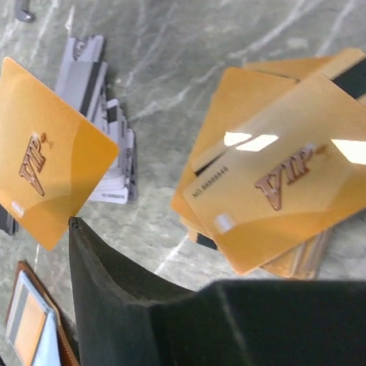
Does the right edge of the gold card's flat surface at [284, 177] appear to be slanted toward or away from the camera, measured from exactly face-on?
toward
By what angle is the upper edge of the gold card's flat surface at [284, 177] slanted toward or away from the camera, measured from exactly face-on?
0 degrees
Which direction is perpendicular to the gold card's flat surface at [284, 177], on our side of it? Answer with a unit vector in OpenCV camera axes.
x=-0.59, y=0.01, z=-0.81
